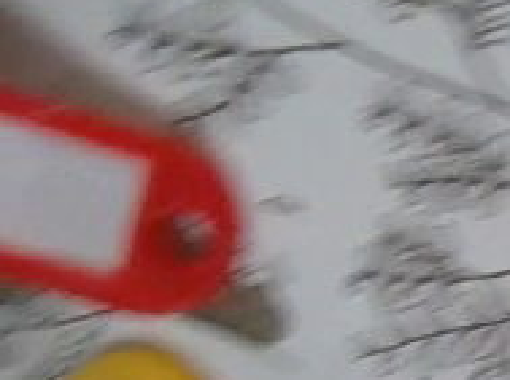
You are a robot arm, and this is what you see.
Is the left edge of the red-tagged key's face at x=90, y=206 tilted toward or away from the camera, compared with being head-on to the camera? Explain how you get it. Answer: Normal (right, down, forward): [-0.60, 0.01, -0.80]
Result: Away from the camera.
